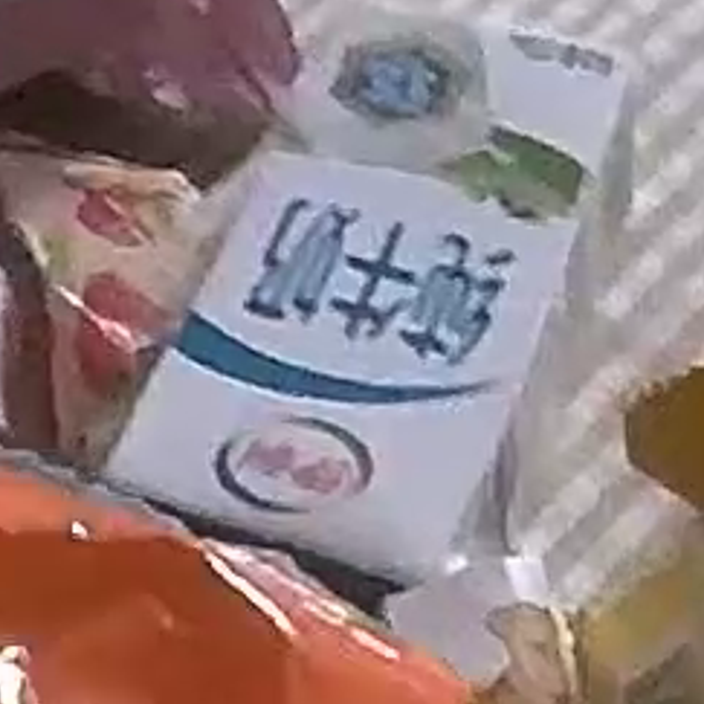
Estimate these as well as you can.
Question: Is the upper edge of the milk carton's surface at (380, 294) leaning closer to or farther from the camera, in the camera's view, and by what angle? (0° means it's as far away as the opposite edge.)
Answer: 41 degrees farther from the camera.

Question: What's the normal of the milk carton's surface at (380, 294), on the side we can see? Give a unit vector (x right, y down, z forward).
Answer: [-0.07, -0.63, -0.77]

